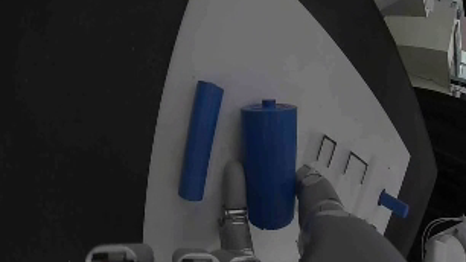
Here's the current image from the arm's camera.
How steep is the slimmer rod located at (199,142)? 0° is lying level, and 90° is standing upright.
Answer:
3 deg.
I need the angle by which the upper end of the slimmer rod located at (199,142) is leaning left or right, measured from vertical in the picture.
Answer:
Right by 10 deg.
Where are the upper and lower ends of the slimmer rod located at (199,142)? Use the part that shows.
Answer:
(211,83) and (190,201)
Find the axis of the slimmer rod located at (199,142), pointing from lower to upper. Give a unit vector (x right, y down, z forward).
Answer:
[0.25, -0.97, -0.02]
